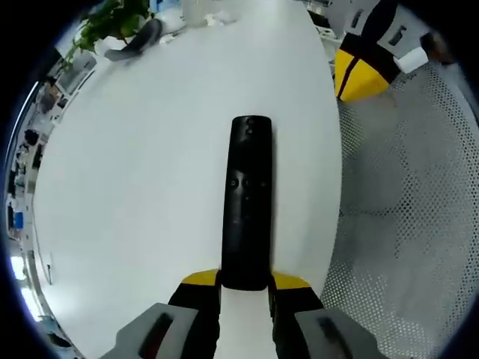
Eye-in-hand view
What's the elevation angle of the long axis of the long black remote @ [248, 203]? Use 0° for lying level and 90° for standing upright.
4 deg

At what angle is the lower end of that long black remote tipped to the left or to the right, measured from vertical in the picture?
left by 2 deg

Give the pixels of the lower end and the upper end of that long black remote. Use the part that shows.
[244, 290] and [251, 115]

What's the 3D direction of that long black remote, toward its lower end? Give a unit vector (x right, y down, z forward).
(-0.05, 0.98, -0.20)

